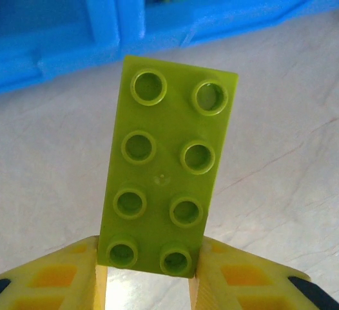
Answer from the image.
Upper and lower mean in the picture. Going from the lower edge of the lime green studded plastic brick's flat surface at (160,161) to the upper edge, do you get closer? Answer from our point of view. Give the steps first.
Normal (right, down, forward): [0.10, 0.16, -0.98]
Result: Yep.
